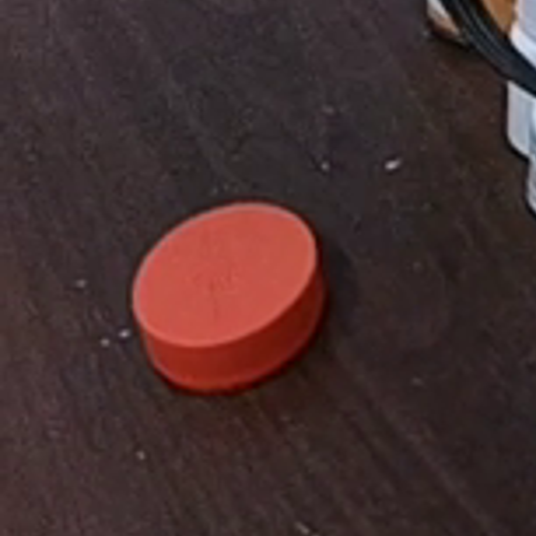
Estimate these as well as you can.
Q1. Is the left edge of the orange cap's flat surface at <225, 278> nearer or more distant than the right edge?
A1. more distant

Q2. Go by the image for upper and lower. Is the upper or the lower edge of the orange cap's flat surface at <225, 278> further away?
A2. upper

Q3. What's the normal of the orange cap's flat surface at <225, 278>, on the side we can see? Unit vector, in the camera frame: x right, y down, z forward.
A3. x=-0.17, y=-0.70, z=-0.70

